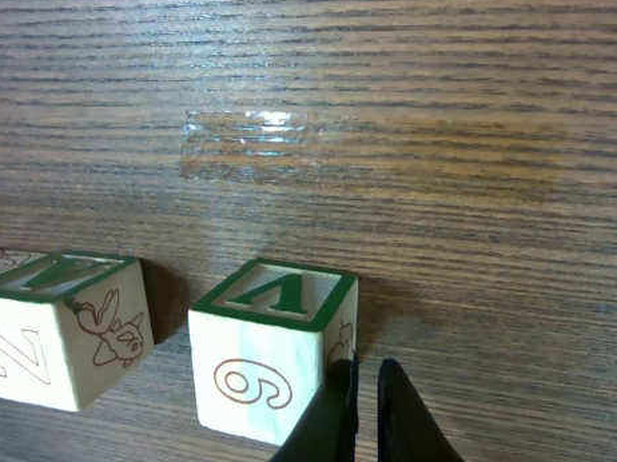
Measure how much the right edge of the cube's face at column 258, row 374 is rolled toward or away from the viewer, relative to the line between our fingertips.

13° toward the viewer

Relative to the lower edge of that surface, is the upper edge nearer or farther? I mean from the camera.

nearer

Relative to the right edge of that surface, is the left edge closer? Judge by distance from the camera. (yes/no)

no

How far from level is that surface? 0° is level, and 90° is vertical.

1°

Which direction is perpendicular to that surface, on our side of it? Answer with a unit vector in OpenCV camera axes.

(-0.35, 0.29, -0.89)

